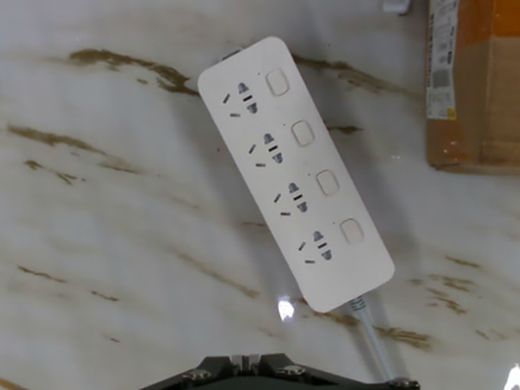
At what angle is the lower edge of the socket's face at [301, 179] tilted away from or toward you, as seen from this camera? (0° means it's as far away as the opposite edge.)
away from me by 1°
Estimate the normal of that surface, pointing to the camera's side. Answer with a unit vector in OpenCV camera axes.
[0.04, 0.05, -1.00]
